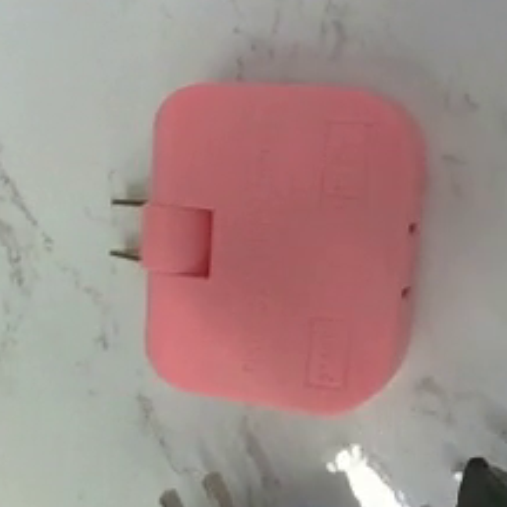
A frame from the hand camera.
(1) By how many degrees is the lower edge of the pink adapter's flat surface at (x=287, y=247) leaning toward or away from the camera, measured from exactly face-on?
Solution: Away by 5°
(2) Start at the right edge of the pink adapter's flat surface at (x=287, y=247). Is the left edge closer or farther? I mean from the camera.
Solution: Farther
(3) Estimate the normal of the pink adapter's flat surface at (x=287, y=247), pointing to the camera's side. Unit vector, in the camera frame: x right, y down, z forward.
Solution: [-0.39, 0.09, -0.92]
